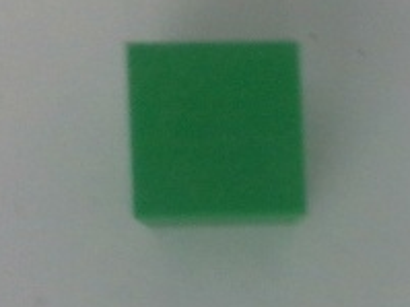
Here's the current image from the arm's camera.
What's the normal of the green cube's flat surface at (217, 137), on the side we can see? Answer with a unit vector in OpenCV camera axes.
(-0.03, -0.11, -0.99)
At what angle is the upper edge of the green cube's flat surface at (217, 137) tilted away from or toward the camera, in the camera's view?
7 degrees away from the camera.
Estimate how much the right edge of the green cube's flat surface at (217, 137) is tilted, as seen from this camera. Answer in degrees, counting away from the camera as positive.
-1
